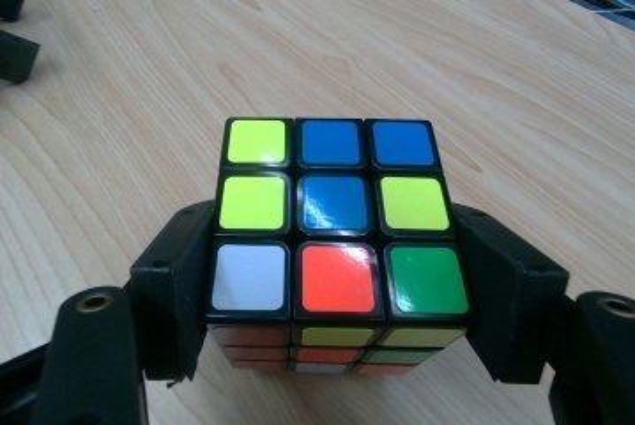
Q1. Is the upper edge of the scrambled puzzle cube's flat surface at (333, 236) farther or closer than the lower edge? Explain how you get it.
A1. Normal (right, down, forward): x=0.11, y=-0.48, z=-0.87
Result: farther

